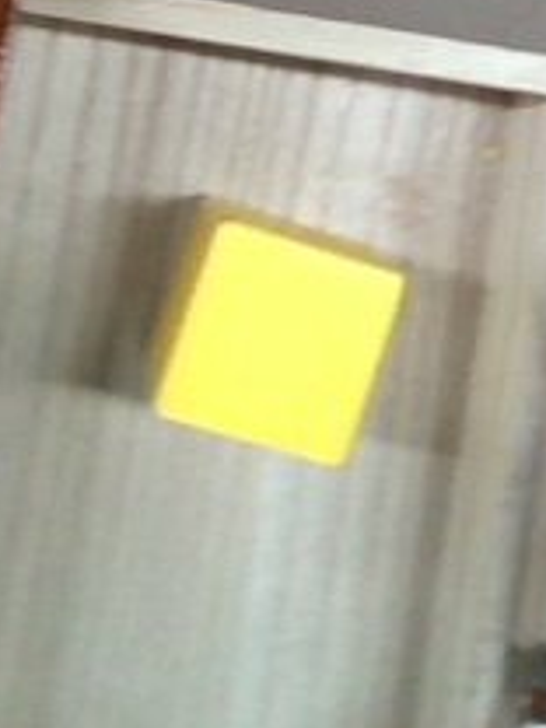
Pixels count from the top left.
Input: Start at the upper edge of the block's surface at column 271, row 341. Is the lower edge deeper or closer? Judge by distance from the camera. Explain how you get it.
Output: Normal (right, down, forward): [0.10, 0.25, -0.96]
Result: Deeper
